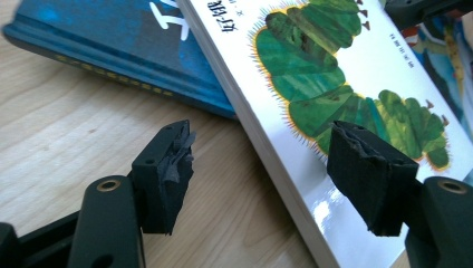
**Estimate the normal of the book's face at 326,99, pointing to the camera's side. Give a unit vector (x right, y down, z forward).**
x=0.33, y=-0.24, z=-0.91

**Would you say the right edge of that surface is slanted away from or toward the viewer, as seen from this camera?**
Away.

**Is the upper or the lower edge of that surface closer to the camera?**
Lower.

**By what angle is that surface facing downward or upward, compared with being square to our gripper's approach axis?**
32° up.

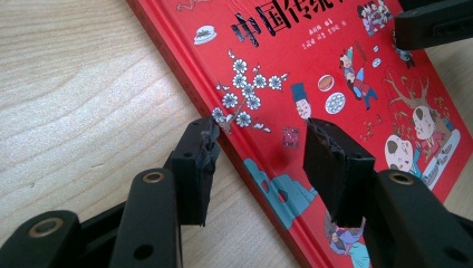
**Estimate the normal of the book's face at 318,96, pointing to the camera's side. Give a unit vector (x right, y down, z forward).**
x=0.40, y=-0.13, z=-0.91

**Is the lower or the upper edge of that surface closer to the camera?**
Lower.

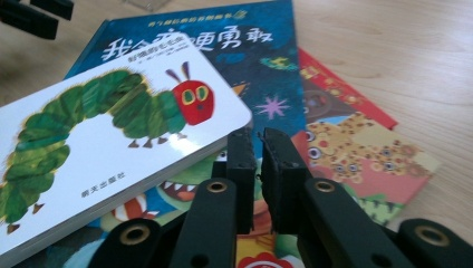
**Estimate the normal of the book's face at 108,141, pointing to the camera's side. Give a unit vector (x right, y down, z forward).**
x=-0.12, y=-0.55, z=-0.82

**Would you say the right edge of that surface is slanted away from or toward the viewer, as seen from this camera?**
Toward.

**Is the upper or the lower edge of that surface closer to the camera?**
Lower.

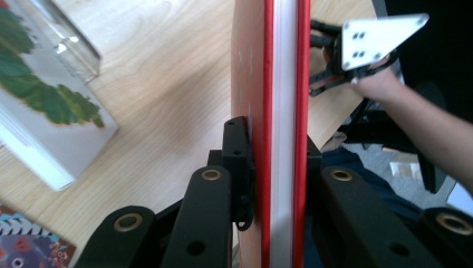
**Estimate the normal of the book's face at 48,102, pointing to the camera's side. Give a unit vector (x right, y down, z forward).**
x=0.85, y=-0.52, z=0.01

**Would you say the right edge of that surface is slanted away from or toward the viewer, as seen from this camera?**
Away.

